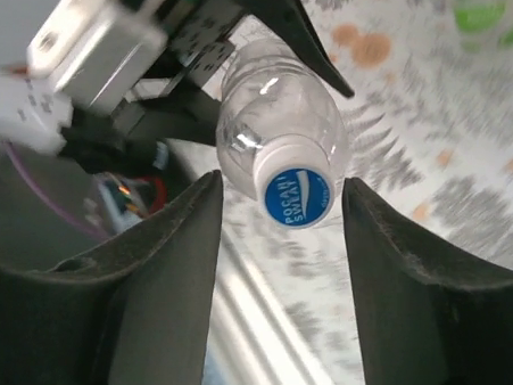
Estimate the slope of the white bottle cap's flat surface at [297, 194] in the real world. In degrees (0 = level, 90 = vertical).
50°
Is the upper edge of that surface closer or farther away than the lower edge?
closer
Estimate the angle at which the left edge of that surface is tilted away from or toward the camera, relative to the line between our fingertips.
toward by 6°
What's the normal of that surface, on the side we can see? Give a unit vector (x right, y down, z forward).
x=0.03, y=0.43, z=-0.90
